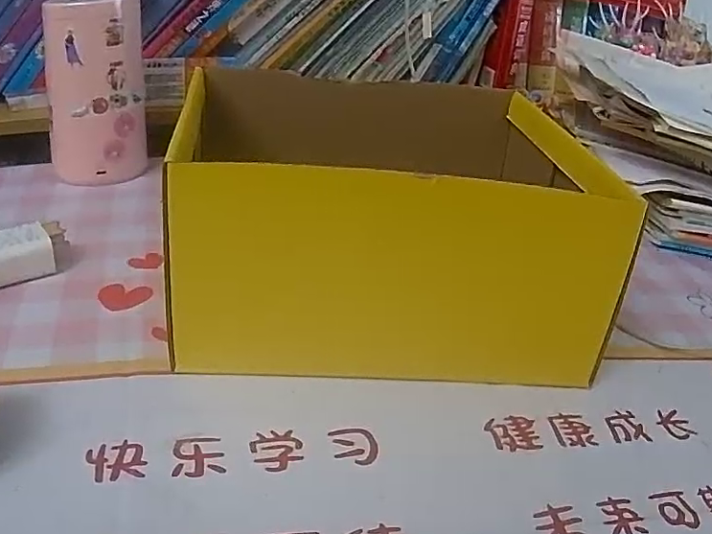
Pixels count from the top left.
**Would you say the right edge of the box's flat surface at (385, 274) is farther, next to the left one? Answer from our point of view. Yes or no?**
Yes.

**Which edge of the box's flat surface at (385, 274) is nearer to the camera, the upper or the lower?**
Upper.

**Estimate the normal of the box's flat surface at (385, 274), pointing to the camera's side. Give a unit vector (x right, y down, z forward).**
(0.12, 0.47, -0.87)

